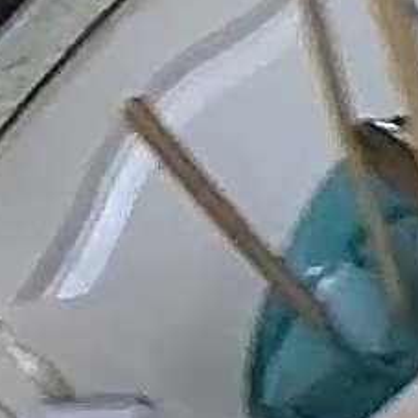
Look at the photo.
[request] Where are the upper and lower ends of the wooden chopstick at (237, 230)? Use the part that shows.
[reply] (127, 99) and (353, 357)
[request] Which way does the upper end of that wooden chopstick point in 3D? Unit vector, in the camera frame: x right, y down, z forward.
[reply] x=-0.69, y=-0.73, z=0.03
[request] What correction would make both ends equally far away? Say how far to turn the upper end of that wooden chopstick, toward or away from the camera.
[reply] 0°
